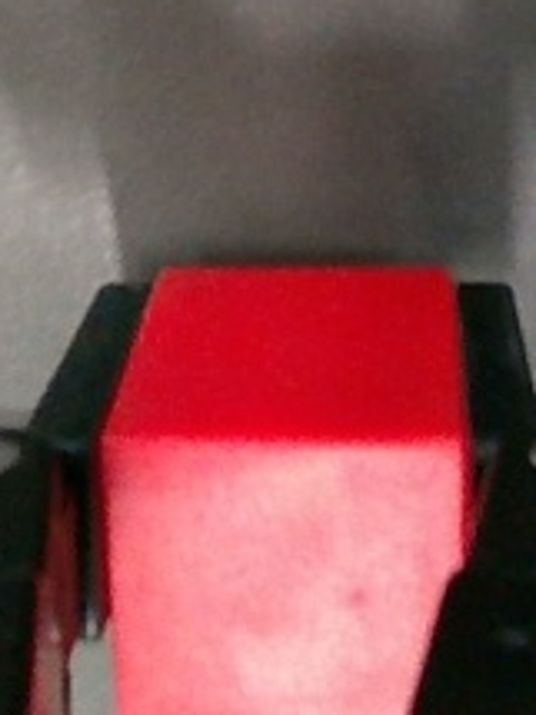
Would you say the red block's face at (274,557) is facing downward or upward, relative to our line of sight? Down.
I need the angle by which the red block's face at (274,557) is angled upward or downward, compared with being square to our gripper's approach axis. Down by 2°.
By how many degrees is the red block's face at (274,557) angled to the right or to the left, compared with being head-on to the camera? Left by 4°.
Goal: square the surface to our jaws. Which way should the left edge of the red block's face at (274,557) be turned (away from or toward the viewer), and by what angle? Turn it toward the viewer by 1°.
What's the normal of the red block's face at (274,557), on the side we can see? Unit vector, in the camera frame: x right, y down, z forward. (-0.07, 0.47, -0.88)
